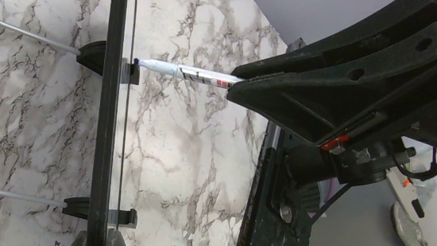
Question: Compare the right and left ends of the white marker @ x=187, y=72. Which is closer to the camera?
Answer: the left end

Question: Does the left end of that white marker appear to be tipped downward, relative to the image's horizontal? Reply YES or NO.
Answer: NO

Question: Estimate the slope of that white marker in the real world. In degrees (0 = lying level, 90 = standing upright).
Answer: 29°

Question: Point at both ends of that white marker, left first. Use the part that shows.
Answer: x=135, y=61 and x=241, y=85

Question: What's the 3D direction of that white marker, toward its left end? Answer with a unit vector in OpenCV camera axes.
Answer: x=-0.94, y=-0.24, z=-0.25

